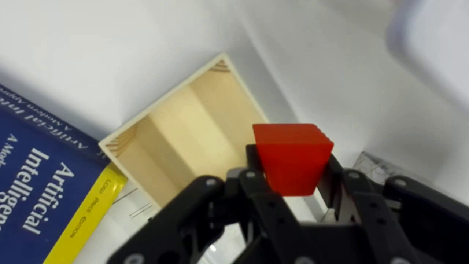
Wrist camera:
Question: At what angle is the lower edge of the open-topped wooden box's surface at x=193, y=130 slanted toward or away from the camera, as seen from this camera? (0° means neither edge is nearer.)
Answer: away by 17°

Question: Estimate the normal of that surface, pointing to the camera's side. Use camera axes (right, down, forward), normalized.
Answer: (0.09, 0.29, -0.95)

